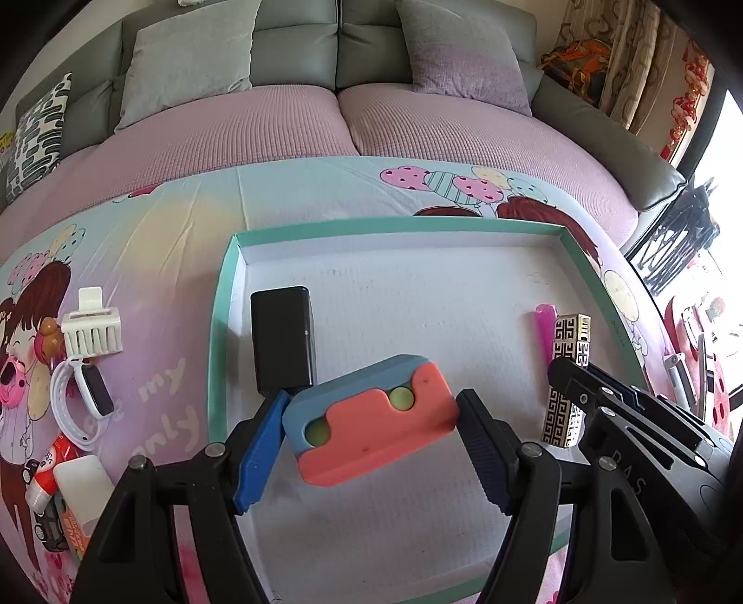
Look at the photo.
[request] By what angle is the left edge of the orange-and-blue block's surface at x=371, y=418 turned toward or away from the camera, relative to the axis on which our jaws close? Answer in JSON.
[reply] {"direction": "toward", "degrees": 3}
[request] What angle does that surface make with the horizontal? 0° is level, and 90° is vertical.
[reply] 2°
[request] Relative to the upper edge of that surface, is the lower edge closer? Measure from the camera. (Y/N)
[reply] Y
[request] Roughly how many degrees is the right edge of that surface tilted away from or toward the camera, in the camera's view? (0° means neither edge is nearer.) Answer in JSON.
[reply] {"direction": "away", "degrees": 4}
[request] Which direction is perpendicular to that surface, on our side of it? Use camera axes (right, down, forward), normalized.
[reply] (0.07, -0.55, -0.83)
